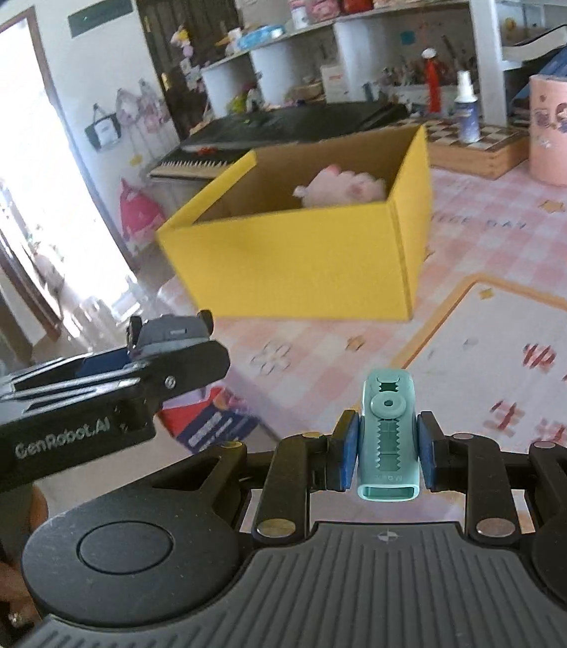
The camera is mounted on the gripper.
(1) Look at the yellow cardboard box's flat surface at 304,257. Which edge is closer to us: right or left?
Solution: The right edge
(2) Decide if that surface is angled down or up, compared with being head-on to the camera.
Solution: Down
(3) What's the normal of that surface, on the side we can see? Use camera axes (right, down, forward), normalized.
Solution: (-0.35, 0.73, -0.59)
